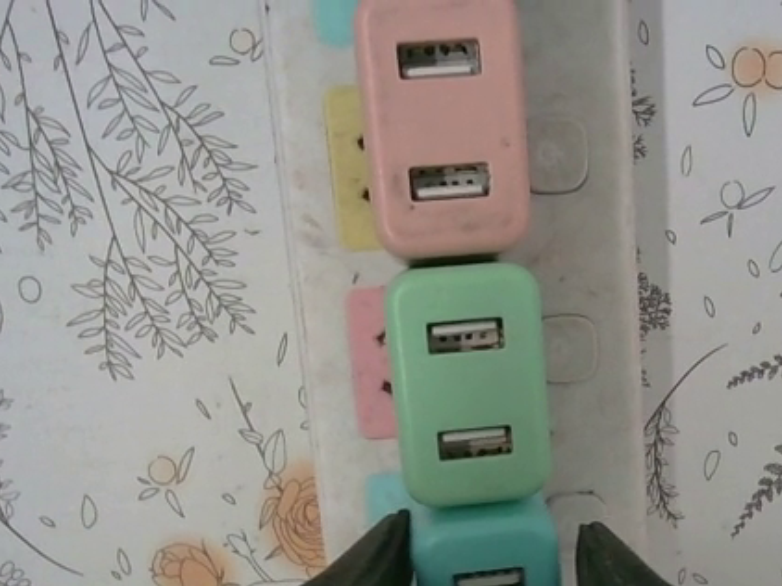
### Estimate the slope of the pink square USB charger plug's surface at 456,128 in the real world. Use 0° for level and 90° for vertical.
2°

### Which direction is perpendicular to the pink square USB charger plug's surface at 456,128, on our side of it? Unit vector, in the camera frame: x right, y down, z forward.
[-0.06, 0.03, -1.00]

